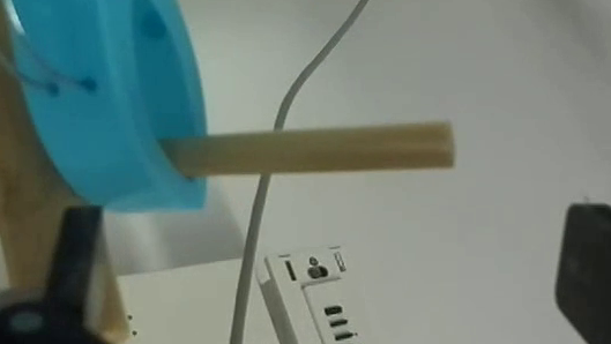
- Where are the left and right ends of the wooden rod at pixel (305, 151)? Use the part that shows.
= (163, 159) and (454, 143)
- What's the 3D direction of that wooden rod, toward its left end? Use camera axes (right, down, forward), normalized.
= [-0.88, 0.04, 0.47]
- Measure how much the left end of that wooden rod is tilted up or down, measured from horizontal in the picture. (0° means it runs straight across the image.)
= 3 deg down
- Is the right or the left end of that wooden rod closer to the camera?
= Right
